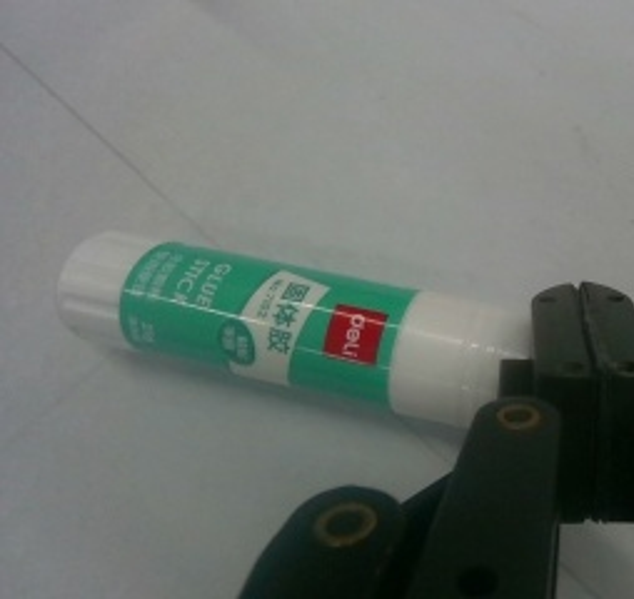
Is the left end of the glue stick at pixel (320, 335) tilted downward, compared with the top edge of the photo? no
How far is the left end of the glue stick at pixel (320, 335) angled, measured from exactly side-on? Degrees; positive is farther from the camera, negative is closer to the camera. 25
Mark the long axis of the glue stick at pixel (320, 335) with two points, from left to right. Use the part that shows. (62, 273) and (521, 384)
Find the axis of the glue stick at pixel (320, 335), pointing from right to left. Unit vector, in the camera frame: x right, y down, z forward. (-0.89, -0.23, 0.40)
